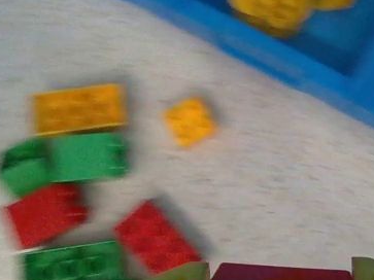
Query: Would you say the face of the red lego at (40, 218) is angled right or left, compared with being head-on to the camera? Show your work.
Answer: Normal (right, down, forward): x=-0.14, y=-0.16, z=-0.98
Result: left
